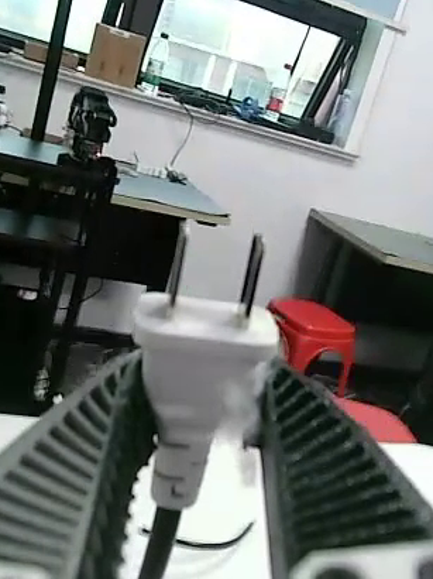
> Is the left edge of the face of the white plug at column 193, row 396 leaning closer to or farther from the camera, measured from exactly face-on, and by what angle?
5 degrees farther
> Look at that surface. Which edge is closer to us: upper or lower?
Upper
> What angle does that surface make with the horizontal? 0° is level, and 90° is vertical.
80 degrees
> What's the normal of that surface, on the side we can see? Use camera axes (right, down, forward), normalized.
x=-0.04, y=0.45, z=-0.89
